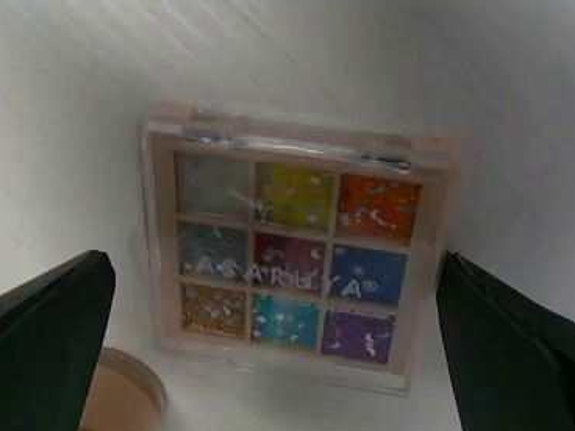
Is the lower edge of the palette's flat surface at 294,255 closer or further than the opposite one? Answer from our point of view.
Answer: Further
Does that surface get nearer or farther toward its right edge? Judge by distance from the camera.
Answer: Nearer
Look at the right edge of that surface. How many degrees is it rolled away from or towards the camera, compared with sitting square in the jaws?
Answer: Towards by 9 degrees
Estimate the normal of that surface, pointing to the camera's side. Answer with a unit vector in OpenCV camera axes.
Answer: [-0.18, 0.55, -0.81]
